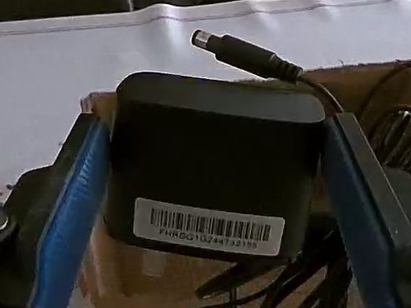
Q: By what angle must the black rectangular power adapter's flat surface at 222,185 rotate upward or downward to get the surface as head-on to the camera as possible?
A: Turn it 13° up
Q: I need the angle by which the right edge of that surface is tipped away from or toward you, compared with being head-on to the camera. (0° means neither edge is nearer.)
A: 6° toward
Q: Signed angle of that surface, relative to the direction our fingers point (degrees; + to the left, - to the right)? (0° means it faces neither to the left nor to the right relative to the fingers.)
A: 8
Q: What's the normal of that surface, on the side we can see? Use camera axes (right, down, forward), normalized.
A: (-0.14, 0.16, -0.98)
